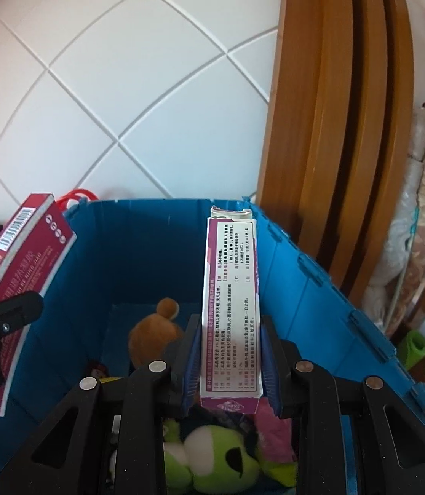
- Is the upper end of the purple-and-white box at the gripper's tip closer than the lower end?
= No
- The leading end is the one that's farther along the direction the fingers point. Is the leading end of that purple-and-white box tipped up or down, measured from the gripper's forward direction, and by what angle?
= 47° up
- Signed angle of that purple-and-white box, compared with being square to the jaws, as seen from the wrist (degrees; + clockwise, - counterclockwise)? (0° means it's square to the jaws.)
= -1
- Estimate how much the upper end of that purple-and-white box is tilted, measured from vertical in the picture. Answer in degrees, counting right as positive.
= -1
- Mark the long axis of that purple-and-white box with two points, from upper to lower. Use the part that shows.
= (229,206) and (232,409)
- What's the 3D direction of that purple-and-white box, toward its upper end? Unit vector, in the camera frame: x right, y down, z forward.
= [0.03, -0.85, 0.52]
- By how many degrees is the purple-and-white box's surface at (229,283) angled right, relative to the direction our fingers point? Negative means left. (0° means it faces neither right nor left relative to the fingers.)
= 2
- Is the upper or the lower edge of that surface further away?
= The upper edge
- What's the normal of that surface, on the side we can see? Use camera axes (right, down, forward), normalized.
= [-0.04, -0.50, -0.87]
